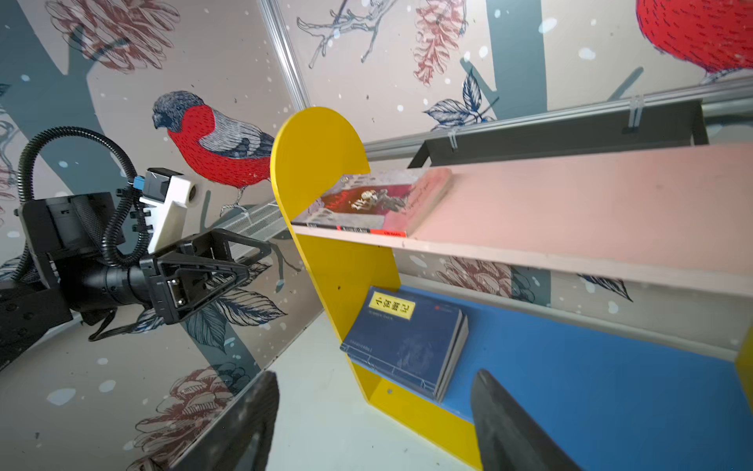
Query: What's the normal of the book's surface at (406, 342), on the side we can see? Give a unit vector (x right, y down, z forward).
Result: [-0.40, -0.71, -0.58]
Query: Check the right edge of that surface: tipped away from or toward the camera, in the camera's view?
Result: toward
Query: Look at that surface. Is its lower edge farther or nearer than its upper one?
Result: nearer
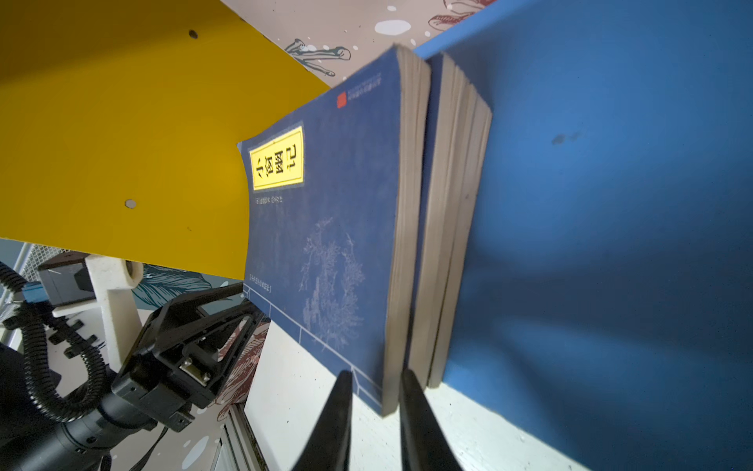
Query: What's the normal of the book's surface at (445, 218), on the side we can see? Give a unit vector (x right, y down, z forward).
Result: [0.74, 0.11, -0.66]
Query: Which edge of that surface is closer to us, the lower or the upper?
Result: upper
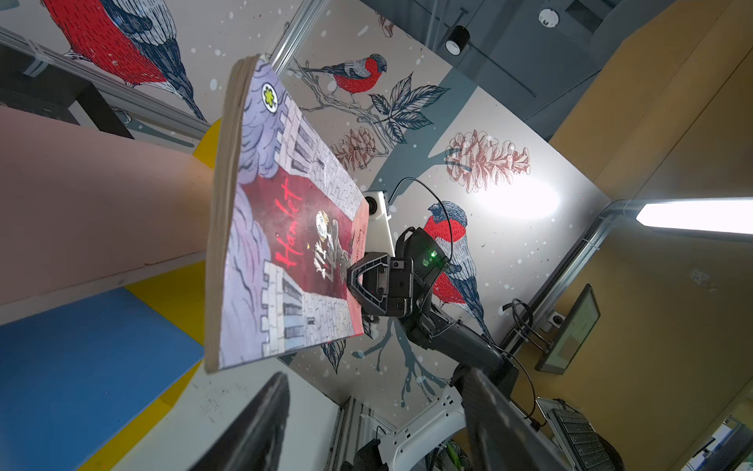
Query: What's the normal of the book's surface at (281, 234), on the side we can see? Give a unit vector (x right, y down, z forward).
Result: [0.97, -0.05, -0.22]
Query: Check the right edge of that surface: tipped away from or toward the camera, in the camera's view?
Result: away
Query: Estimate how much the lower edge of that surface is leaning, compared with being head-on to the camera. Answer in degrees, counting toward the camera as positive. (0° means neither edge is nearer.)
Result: 5
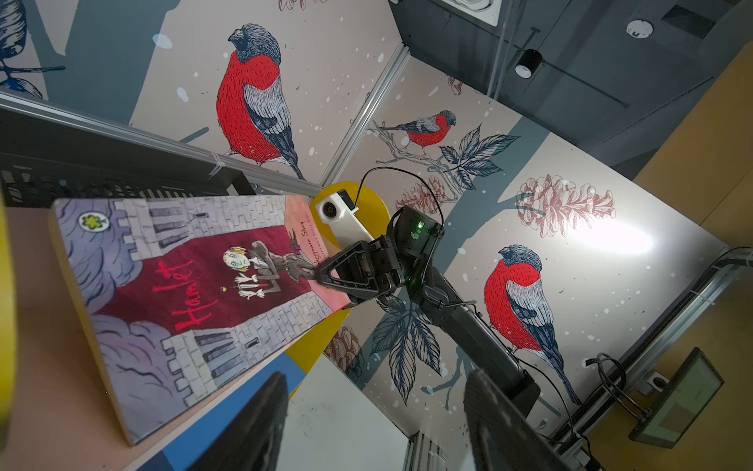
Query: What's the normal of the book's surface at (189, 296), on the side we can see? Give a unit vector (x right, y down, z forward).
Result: [0.74, -0.47, -0.49]
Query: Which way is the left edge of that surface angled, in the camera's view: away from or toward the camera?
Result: toward
